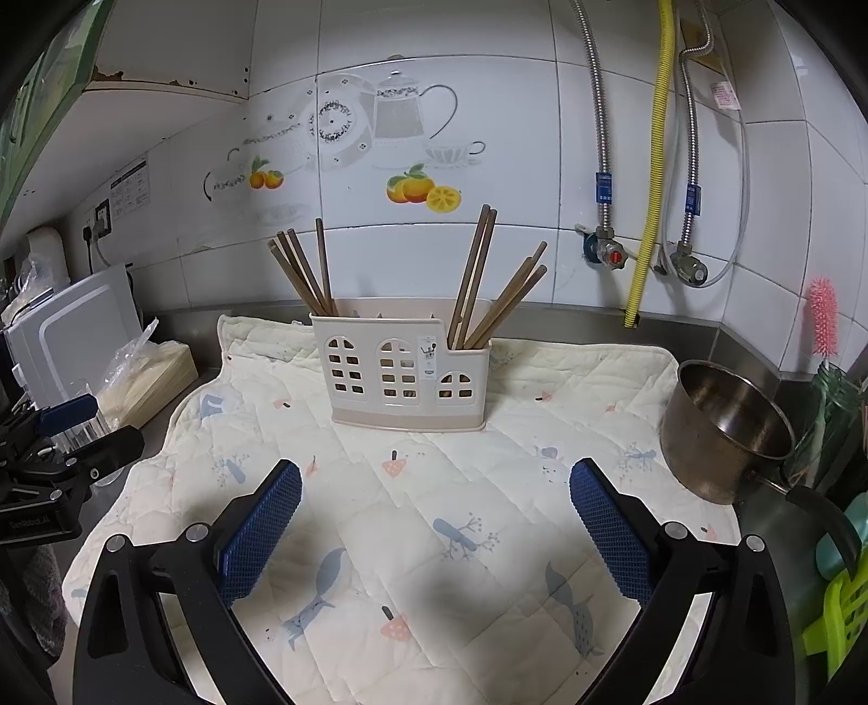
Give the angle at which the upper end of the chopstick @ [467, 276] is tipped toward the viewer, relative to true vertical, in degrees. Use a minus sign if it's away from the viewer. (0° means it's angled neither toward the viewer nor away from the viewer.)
0

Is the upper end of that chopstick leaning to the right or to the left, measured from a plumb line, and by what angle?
To the right by 14 degrees.

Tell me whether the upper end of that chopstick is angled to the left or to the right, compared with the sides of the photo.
To the right.

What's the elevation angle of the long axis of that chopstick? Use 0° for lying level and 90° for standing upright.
76 degrees.

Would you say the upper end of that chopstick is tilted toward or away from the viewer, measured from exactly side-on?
Toward the viewer.

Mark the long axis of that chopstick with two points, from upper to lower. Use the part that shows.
[486, 204] and [447, 348]

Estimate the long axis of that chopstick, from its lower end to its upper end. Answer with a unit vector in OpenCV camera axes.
[0.22, -0.86, -0.46]

